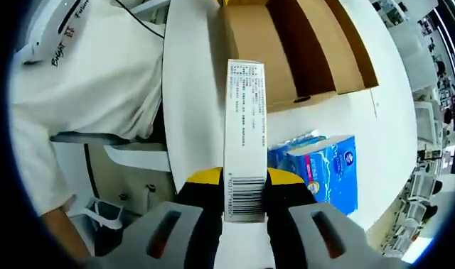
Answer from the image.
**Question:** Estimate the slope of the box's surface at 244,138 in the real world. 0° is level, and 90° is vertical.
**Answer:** 6°

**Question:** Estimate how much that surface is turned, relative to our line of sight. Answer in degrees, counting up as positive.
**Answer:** 3

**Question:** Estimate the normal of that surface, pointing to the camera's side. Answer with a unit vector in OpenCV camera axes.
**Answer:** (-0.01, -0.08, -1.00)

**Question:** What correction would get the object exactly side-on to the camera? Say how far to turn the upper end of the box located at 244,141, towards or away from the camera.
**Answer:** turn it towards the camera by 3°

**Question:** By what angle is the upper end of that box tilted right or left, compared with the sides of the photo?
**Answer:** right by 1°

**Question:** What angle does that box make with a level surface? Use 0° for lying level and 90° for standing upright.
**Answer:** 4°

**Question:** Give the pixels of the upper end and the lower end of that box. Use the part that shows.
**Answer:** 244,59 and 243,222

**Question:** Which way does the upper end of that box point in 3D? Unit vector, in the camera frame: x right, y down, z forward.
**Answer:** (0.03, -1.00, 0.08)

